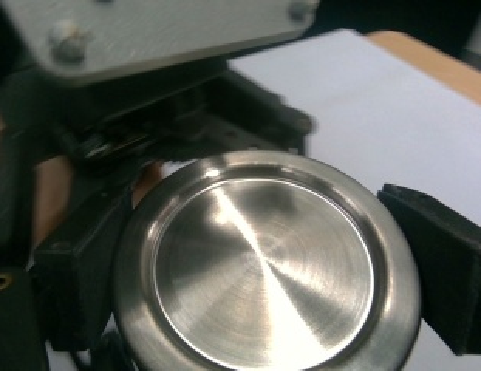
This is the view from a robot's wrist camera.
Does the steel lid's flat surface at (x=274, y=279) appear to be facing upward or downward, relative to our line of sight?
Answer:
up
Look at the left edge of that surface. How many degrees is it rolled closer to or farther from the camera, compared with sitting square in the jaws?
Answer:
2 degrees farther
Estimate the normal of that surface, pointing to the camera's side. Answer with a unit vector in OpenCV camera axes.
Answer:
x=0.02, y=-0.51, z=-0.86
